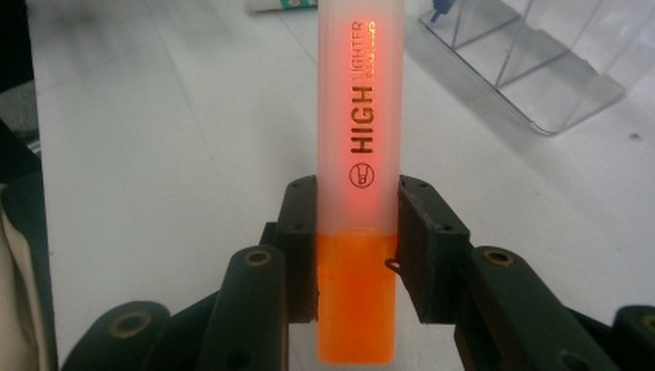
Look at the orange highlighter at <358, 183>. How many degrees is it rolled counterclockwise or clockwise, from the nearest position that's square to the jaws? Clockwise by 1°.
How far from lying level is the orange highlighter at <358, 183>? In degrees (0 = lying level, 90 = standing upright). 30°.
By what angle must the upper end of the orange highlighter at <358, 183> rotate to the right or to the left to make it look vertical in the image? Turn it to the left by 2°.
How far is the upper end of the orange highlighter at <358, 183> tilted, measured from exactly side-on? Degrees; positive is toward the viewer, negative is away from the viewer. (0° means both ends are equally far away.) 3
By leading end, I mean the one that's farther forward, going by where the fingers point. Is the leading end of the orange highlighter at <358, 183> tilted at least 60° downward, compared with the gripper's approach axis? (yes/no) No.
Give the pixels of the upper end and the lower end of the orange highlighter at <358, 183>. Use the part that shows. <364, 0> and <351, 365>
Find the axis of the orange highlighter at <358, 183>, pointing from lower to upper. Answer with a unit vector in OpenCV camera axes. [0.03, -1.00, -0.06]
